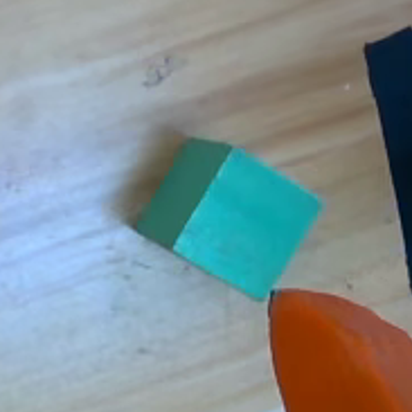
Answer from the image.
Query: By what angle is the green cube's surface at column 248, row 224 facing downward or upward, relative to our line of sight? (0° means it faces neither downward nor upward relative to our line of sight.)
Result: Downward by 11°.
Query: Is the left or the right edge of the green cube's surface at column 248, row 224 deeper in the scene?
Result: The right edge.
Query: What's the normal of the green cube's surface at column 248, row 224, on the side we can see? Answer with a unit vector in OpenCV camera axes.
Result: x=0.36, y=0.15, z=-0.92
